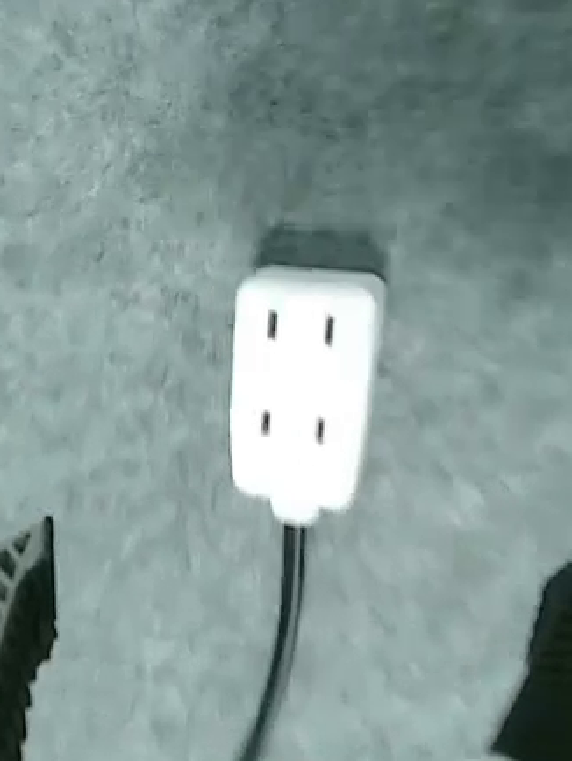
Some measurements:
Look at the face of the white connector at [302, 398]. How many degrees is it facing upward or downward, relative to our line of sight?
down by 16°
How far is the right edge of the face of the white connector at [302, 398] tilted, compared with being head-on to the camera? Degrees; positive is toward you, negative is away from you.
10
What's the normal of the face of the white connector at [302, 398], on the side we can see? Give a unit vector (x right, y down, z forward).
x=-0.19, y=0.25, z=-0.95
